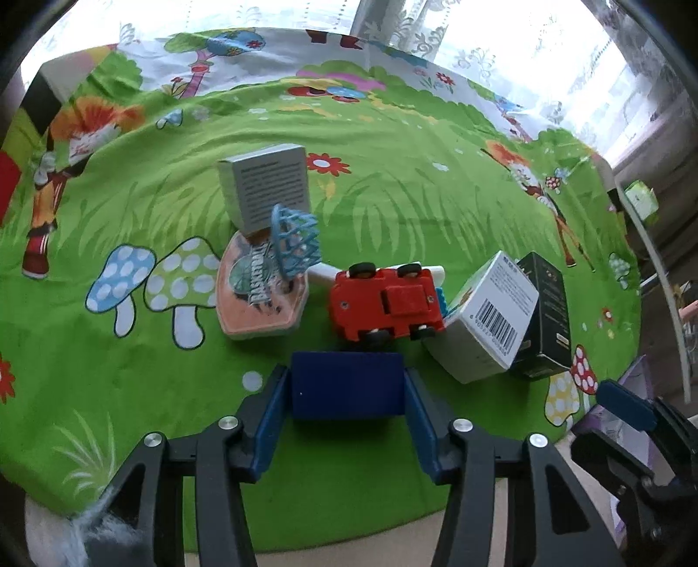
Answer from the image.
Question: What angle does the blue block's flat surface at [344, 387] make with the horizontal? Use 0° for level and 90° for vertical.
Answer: 17 deg

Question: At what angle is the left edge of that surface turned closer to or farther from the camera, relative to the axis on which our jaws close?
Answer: 5 deg closer

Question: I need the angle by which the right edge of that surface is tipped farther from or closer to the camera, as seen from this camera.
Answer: 6 deg farther

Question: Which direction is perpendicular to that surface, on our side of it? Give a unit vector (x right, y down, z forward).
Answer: [0.12, -0.24, -0.96]

